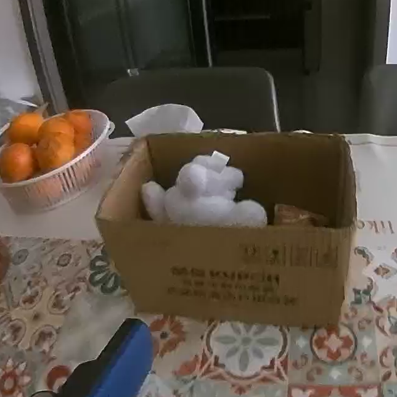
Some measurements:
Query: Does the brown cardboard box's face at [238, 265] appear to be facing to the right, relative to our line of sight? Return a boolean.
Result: false
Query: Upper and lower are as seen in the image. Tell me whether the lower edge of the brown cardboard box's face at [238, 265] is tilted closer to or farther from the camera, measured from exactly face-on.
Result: farther
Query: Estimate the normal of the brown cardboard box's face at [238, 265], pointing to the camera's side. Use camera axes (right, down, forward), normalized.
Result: [-0.26, 0.65, -0.72]
